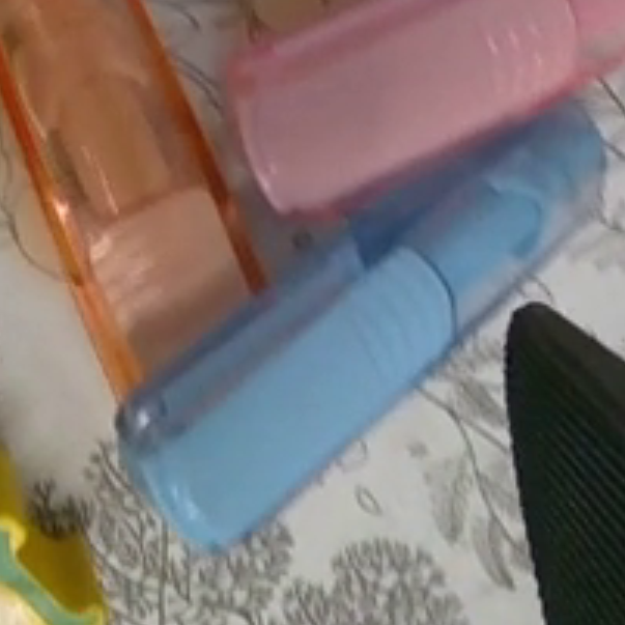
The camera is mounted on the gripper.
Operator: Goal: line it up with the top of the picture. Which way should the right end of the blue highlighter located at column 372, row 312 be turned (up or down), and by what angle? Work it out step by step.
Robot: Ends: right column 597, row 127; left column 146, row 497
Result: Turn it down by 39°
